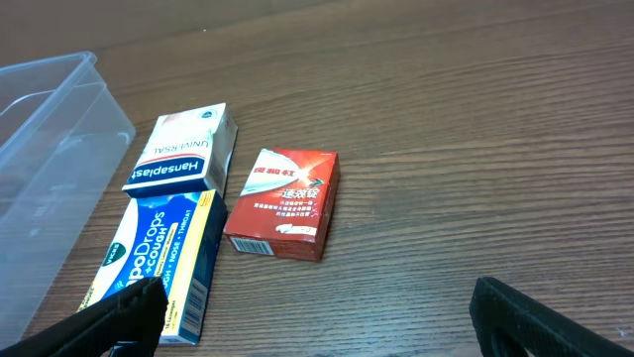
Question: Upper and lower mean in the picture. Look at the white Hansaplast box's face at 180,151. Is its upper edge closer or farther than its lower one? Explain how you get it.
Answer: Normal (right, down, forward): x=-0.19, y=-0.66, z=-0.73
Result: farther

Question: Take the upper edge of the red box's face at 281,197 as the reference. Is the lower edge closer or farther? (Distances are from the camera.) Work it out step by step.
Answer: Normal (right, down, forward): x=-0.18, y=-0.64, z=-0.75
Result: closer

